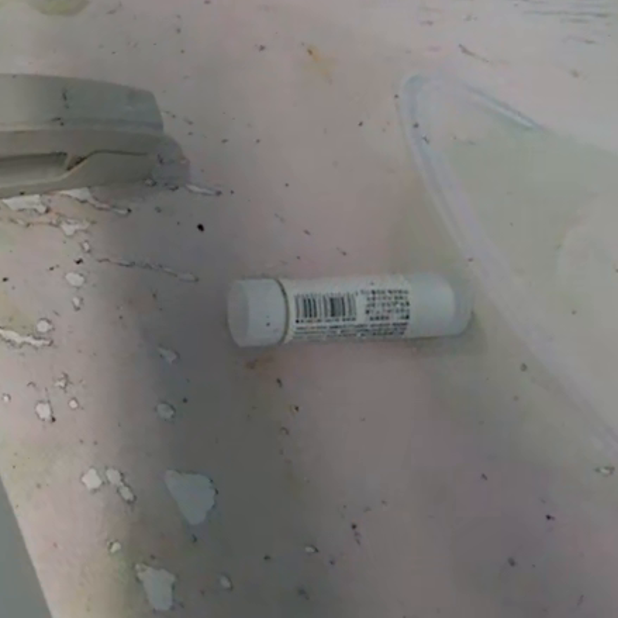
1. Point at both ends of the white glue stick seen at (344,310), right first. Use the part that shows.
(470,306) and (227,314)
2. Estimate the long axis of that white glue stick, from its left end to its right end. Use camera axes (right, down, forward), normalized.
(0.90, -0.04, 0.43)
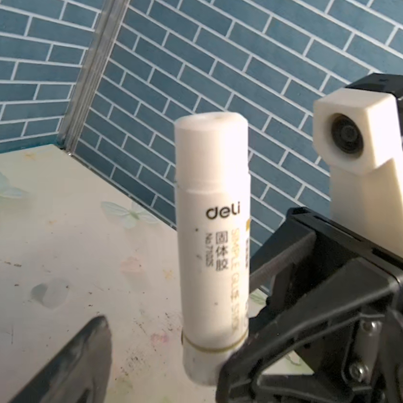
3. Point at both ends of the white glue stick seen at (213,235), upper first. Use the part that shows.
(210,112) and (216,384)
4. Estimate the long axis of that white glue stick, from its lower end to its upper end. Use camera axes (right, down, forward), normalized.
(-0.04, -0.92, -0.39)
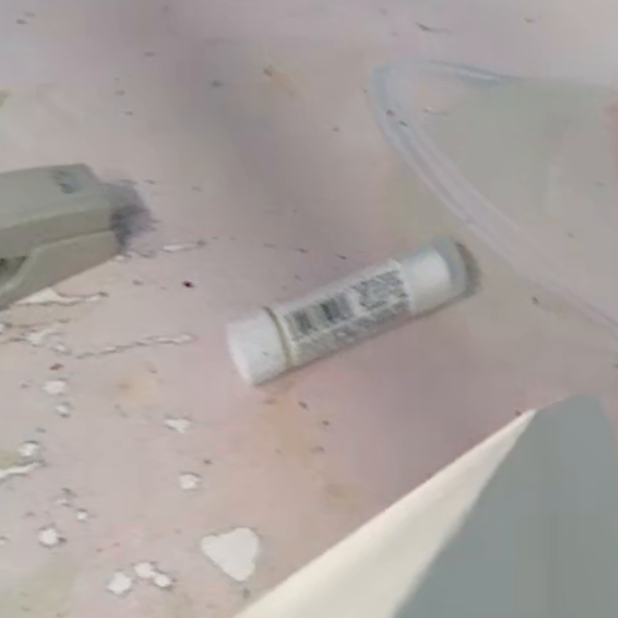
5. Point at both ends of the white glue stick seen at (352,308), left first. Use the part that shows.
(232,358) and (467,260)
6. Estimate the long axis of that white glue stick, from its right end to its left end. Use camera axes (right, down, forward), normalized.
(-0.90, 0.35, -0.28)
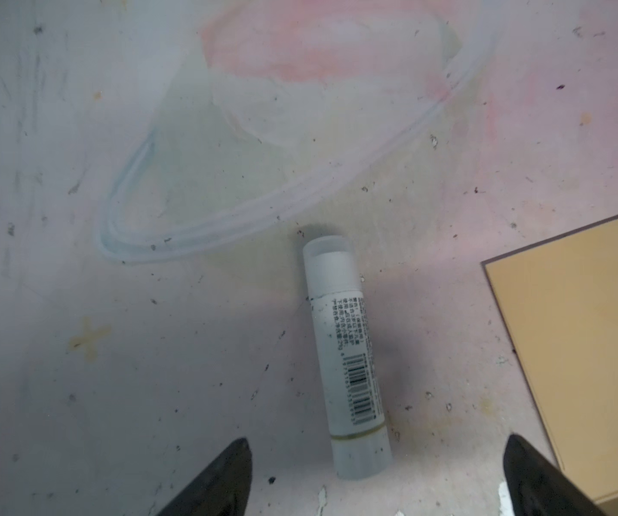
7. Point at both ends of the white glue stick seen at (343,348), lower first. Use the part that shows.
(366,477) and (323,237)
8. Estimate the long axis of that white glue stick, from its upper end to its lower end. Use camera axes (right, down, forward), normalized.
(0.16, 0.94, -0.32)
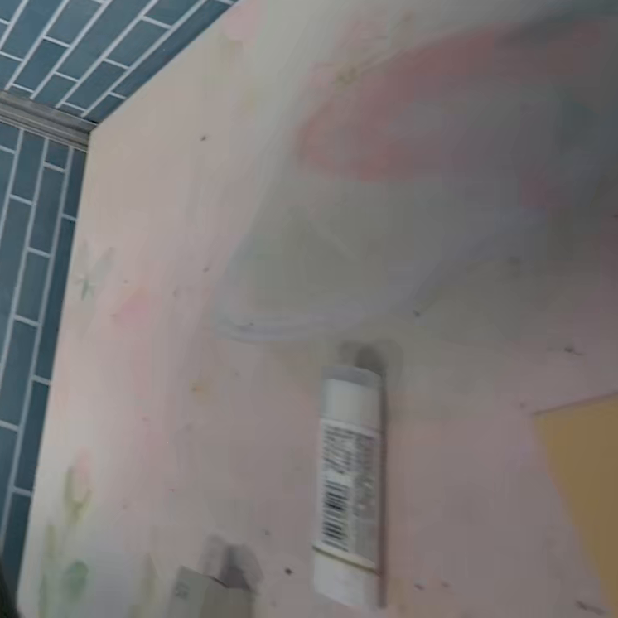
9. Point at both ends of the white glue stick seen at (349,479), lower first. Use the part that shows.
(348,606) and (349,366)
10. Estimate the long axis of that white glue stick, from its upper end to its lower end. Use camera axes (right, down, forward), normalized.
(-0.08, 0.97, -0.24)
